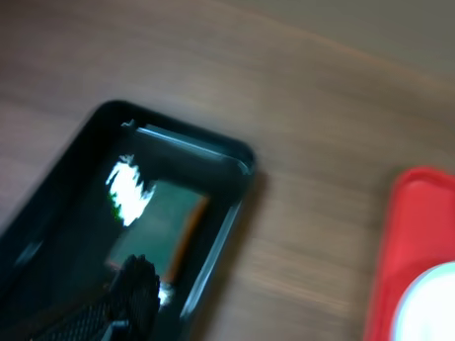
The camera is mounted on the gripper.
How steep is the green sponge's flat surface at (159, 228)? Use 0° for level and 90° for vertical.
3 deg

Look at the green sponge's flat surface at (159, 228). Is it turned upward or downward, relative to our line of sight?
up

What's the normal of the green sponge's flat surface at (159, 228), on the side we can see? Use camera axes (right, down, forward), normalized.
x=-0.05, y=-0.39, z=-0.92

